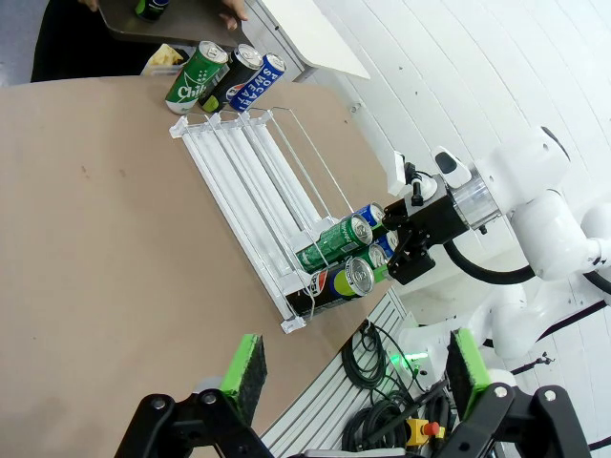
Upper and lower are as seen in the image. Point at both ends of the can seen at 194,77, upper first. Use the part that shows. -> 216,45 and 173,111
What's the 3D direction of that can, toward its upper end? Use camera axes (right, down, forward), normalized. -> (0.64, -0.43, -0.64)
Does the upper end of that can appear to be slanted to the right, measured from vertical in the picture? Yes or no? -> yes
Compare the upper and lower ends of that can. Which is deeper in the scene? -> lower
